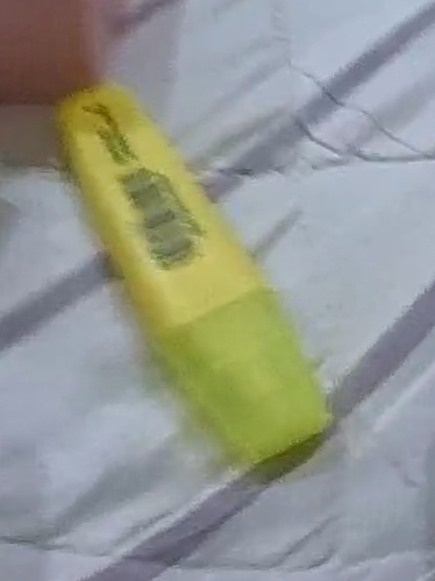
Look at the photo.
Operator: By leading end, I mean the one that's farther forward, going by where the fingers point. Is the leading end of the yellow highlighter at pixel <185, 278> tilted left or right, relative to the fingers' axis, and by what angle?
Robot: Left by 26 deg.
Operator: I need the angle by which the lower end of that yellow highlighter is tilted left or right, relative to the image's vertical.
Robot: Right by 28 deg.
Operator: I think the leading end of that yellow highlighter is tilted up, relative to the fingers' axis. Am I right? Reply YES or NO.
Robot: YES
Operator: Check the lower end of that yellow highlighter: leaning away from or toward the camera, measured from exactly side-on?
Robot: Toward.
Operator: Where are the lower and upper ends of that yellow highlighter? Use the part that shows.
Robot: <290, 462> and <89, 87>
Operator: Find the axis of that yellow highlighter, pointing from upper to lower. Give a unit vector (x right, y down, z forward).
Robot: x=0.43, y=0.79, z=-0.44
